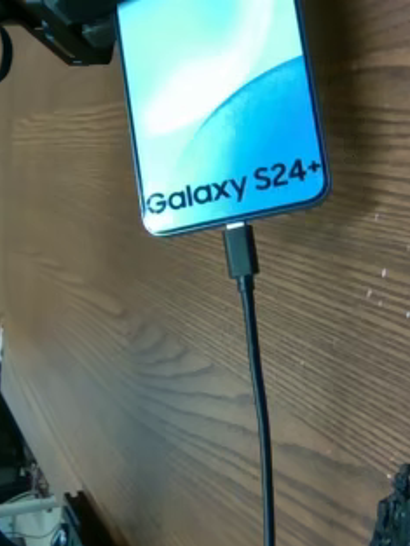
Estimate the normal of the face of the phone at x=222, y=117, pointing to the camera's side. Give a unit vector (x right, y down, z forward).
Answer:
x=-0.24, y=-0.07, z=-0.97
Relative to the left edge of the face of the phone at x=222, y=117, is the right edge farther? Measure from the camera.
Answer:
no
